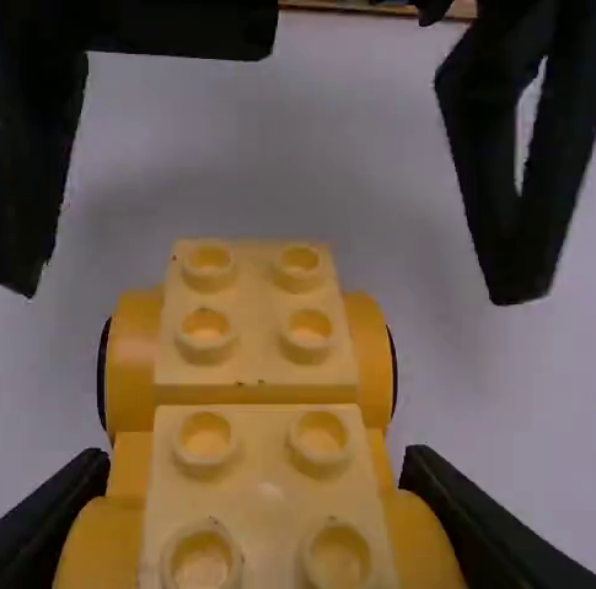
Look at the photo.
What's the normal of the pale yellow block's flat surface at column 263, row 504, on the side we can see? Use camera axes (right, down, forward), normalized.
x=0.10, y=-0.71, z=-0.70
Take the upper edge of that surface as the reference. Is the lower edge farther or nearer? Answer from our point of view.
nearer
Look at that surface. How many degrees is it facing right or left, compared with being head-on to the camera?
right by 3 degrees
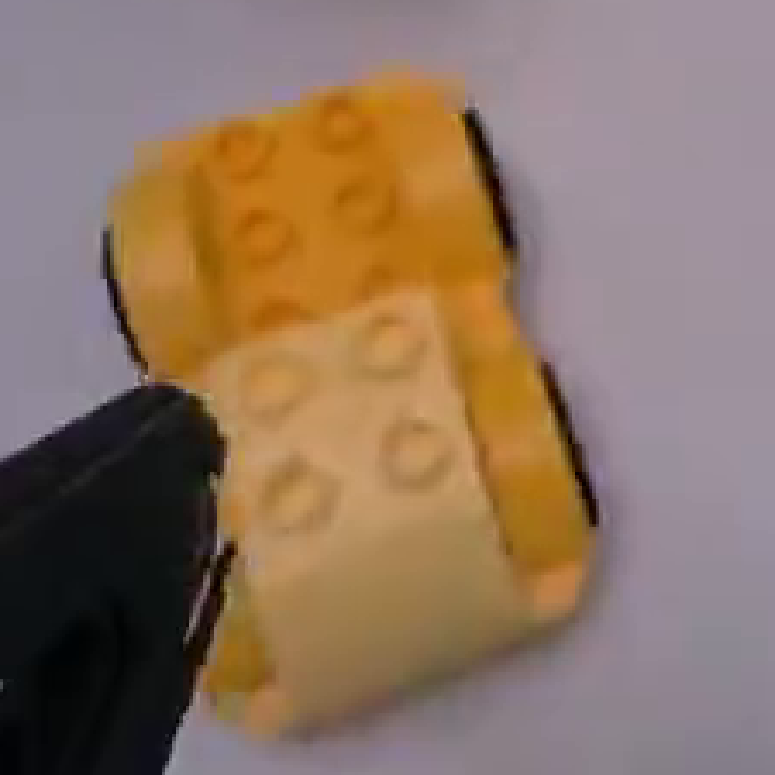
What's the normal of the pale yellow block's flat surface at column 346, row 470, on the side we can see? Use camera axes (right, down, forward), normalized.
x=-0.14, y=-0.24, z=-0.96
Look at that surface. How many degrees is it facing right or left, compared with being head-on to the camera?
left by 10 degrees
